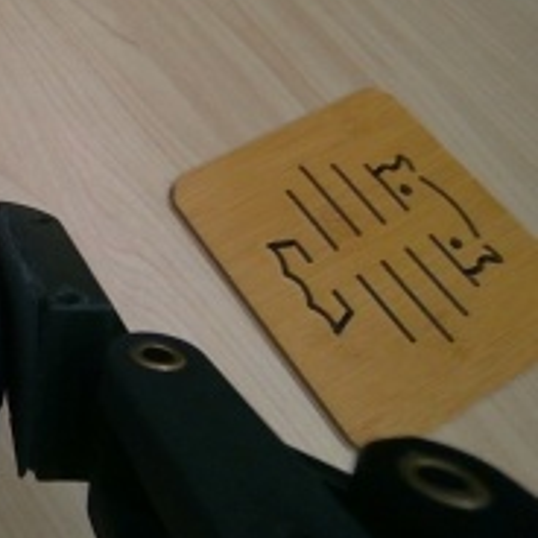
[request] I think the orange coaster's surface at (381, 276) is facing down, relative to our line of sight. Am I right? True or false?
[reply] False.
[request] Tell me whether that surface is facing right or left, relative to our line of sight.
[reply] Right.
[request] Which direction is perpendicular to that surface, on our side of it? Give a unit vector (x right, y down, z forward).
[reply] (0.47, -0.36, -0.80)
